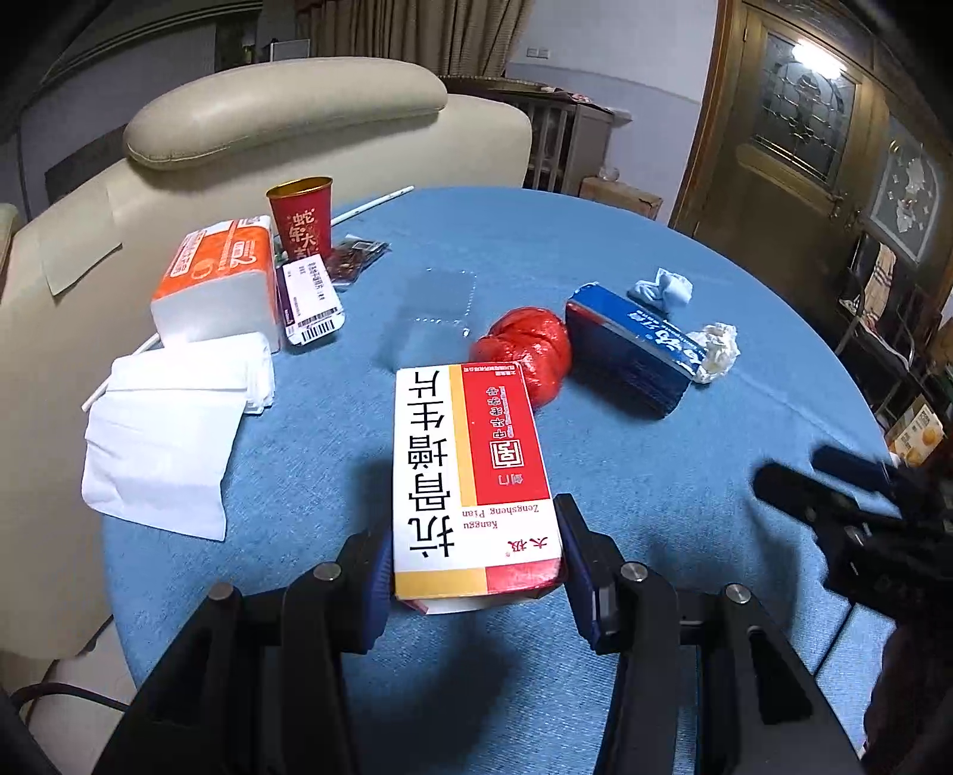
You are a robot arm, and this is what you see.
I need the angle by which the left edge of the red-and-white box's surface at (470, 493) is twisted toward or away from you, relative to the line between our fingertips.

Toward by 1 degree

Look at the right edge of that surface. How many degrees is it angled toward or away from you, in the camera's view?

Away by 2 degrees

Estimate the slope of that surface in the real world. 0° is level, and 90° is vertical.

6 degrees

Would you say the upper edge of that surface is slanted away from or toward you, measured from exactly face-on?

Away

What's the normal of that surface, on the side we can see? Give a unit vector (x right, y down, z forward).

(0.04, -0.63, -0.77)

